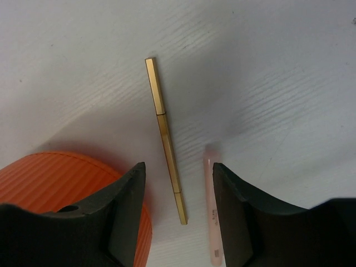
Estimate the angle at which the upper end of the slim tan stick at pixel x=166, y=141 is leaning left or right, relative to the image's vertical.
Left by 12 deg
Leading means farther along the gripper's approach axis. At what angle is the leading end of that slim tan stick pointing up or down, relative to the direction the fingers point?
Up by 67 deg
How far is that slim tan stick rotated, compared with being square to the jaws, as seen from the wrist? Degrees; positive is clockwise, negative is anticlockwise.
-10
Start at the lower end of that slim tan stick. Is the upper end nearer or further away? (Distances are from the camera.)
Nearer
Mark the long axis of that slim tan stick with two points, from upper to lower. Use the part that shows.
x=149, y=57 and x=184, y=224
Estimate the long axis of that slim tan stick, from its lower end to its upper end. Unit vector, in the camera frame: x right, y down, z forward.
(-0.17, -0.90, -0.41)
